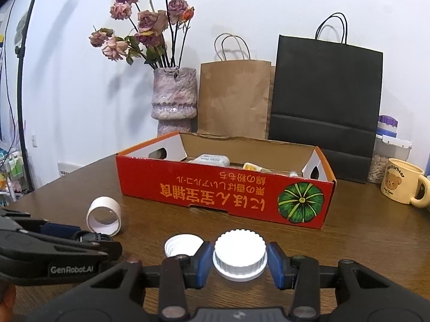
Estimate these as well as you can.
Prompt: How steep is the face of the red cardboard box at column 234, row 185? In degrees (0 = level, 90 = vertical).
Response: 87°

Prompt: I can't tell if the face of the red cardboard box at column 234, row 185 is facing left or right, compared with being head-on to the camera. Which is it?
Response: left

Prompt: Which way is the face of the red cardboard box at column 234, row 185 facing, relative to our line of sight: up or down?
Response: down

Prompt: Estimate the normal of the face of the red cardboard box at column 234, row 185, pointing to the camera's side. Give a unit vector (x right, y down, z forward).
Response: [-0.32, 0.32, -0.89]

